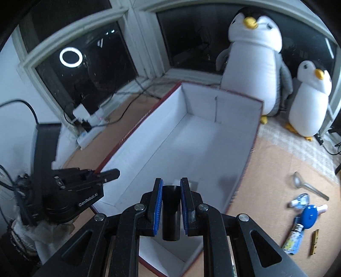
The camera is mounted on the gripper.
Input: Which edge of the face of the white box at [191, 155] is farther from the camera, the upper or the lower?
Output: upper
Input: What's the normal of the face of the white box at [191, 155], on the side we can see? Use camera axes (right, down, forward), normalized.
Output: [-0.20, -0.61, -0.77]
